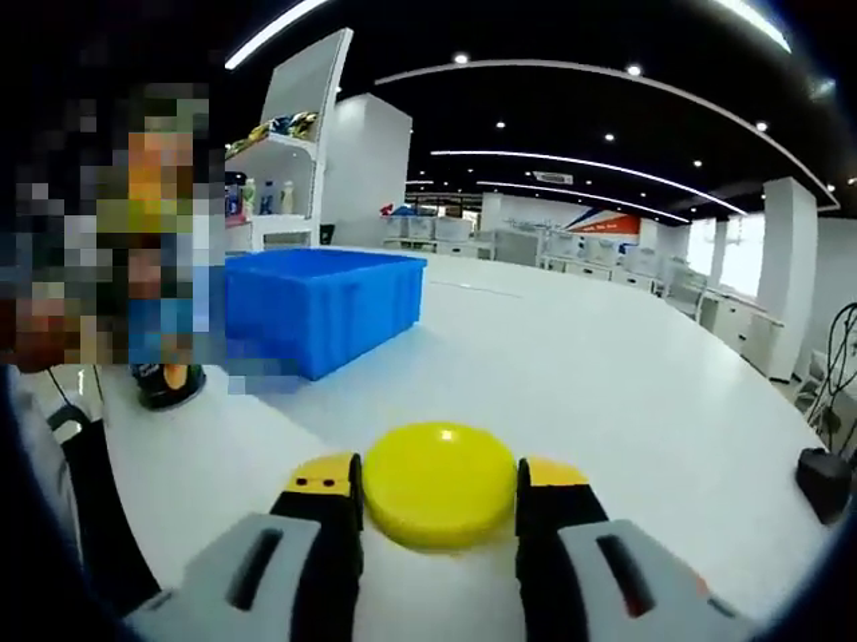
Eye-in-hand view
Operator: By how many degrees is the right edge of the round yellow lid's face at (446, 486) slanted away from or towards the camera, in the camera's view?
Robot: 6 deg away.
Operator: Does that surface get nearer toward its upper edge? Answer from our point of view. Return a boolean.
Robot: False
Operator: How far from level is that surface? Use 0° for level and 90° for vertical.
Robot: 1 deg.
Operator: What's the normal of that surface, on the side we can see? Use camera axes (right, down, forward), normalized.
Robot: x=0.06, y=-0.94, z=-0.33
